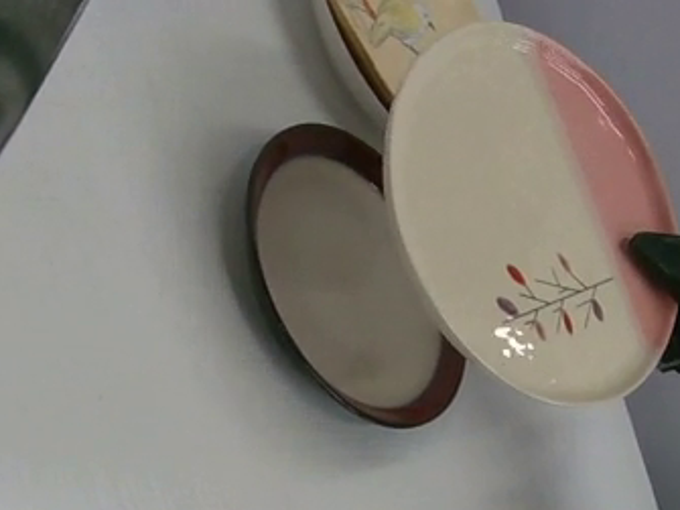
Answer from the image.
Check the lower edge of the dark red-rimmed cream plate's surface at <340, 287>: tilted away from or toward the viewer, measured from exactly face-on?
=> toward
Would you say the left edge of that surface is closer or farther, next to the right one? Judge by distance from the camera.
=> closer
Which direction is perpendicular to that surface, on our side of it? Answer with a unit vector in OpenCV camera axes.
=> [0.70, -0.38, -0.60]
